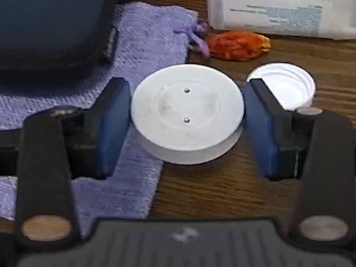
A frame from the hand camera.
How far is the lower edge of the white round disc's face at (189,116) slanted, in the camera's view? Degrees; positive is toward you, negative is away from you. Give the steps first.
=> Normal (right, down, forward): (-0.06, -0.59, -0.81)
Result: 38
